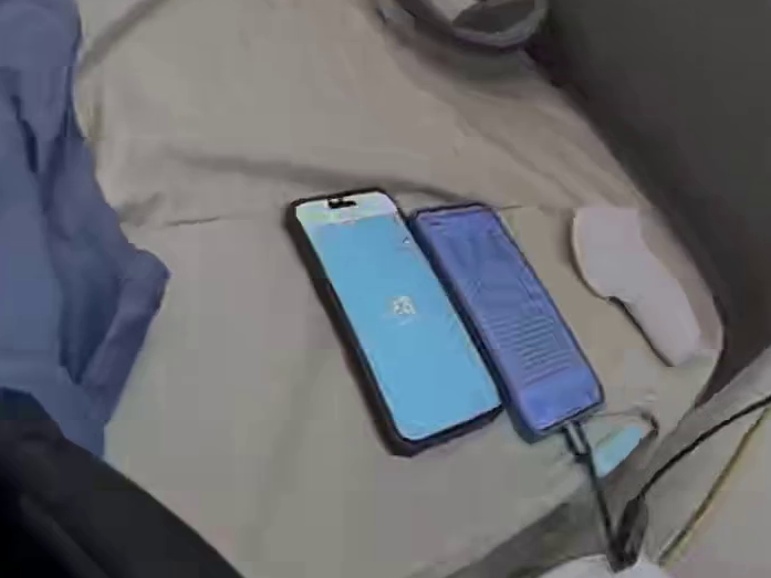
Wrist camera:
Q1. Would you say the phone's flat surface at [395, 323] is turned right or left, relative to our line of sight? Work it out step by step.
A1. Normal (right, down, forward): (0.43, -0.57, -0.70)
Result: right

